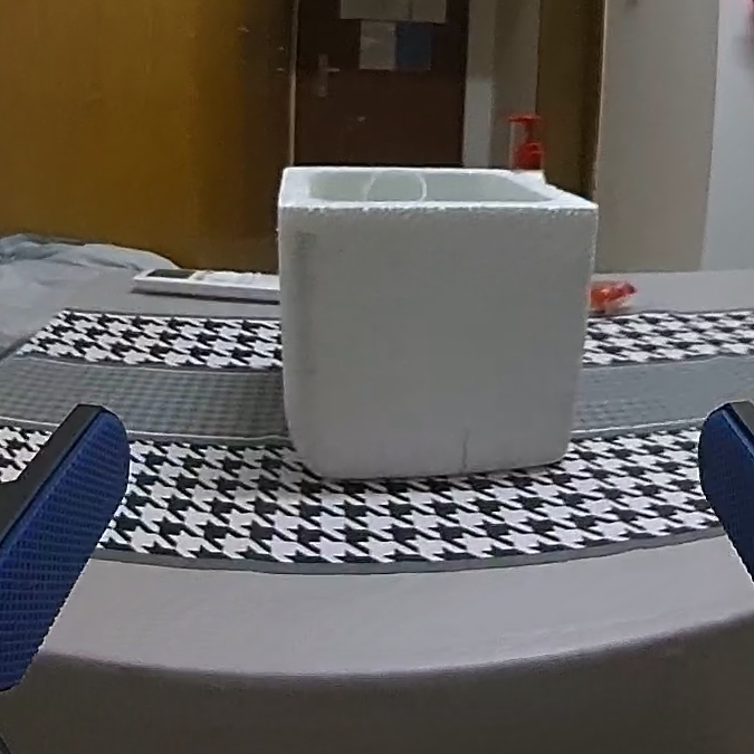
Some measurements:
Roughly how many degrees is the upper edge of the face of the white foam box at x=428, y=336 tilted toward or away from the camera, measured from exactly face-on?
Toward the camera by 21°.
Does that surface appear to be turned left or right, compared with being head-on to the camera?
Right.
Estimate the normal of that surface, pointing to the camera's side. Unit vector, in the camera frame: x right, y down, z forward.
[0.13, 0.40, -0.91]
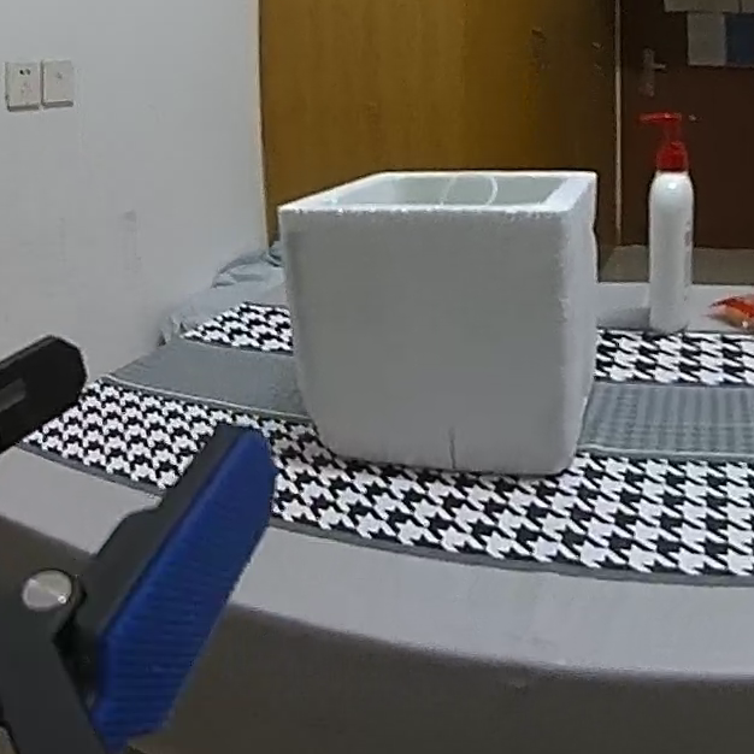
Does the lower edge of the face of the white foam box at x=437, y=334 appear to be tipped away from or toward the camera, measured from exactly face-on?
Away from the camera.
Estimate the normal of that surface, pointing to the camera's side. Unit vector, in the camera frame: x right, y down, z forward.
[-0.34, 0.38, -0.86]
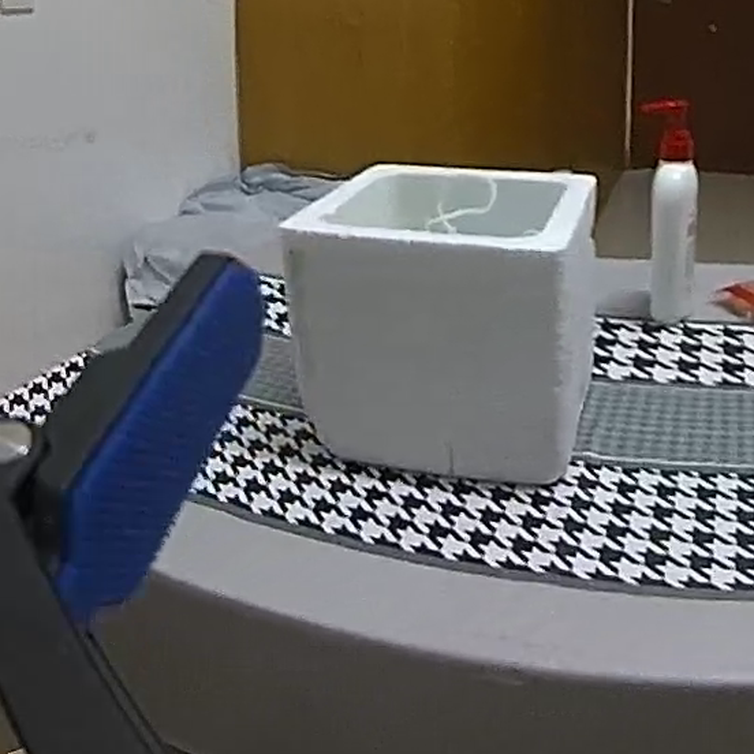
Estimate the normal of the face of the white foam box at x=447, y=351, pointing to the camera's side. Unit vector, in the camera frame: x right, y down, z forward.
[-0.32, 0.45, -0.83]
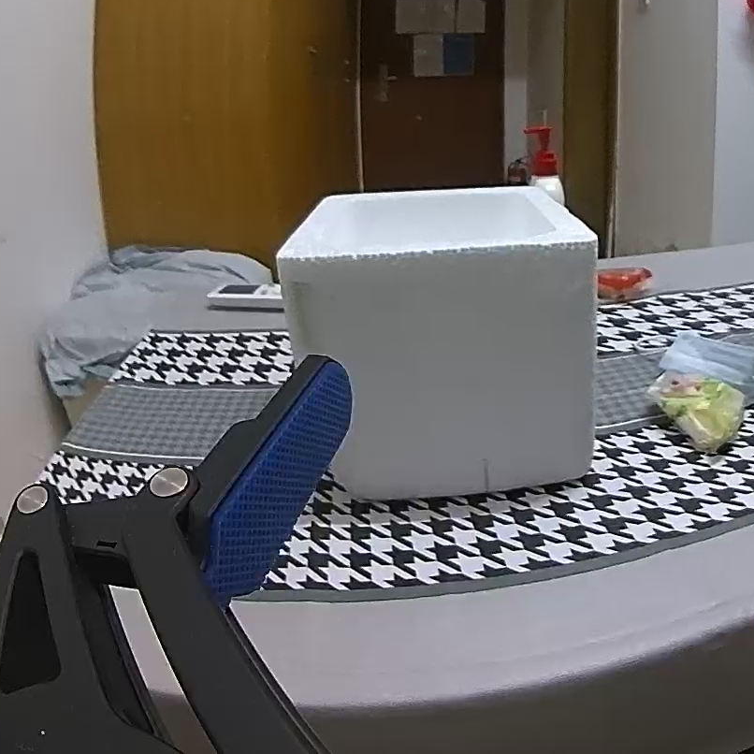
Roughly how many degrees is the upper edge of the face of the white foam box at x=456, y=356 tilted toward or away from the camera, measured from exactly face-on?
Toward the camera by 25°.
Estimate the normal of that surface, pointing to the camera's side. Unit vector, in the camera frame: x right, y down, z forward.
[0.02, 0.45, -0.89]
